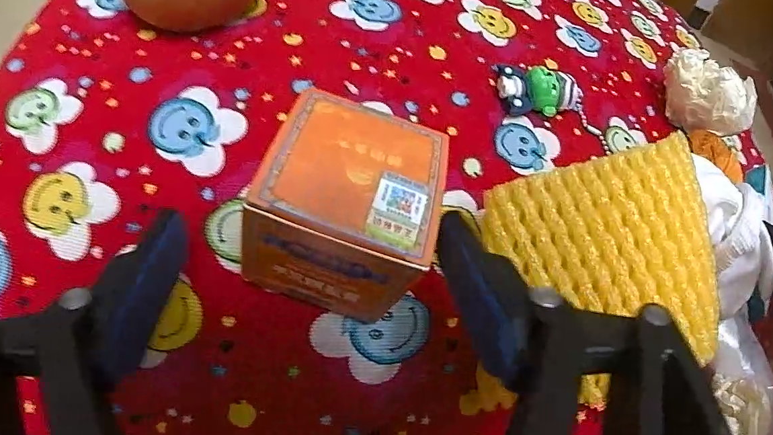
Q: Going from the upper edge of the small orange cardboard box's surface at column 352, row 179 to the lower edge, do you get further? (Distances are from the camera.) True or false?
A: False.
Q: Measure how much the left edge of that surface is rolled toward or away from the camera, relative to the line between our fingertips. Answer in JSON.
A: {"direction": "toward", "degrees": 9}
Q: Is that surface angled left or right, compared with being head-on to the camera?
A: Right.
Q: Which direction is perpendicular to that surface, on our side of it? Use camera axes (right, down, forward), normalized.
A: [0.31, -0.41, -0.86]
